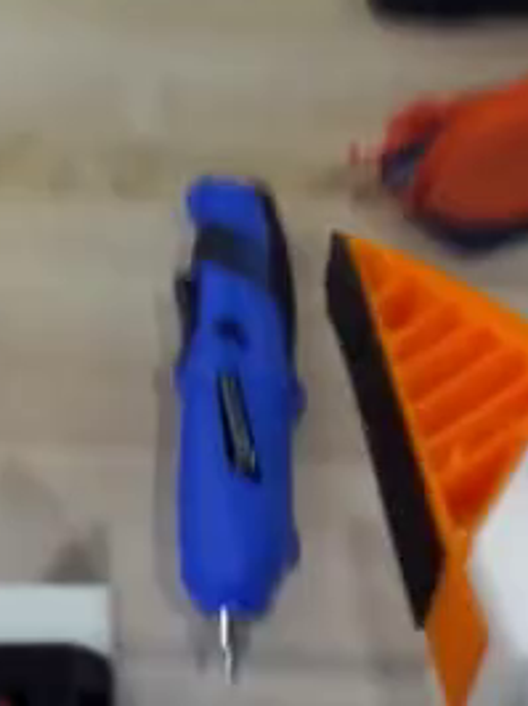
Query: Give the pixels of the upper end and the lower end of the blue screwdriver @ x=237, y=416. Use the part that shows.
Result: x=239, y=179 and x=234, y=678
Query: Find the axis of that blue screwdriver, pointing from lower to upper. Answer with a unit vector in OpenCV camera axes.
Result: [0.00, -0.90, 0.44]
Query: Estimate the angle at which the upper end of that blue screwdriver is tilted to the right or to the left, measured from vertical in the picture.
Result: right by 1 degree
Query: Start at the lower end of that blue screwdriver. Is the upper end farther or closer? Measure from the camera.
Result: farther
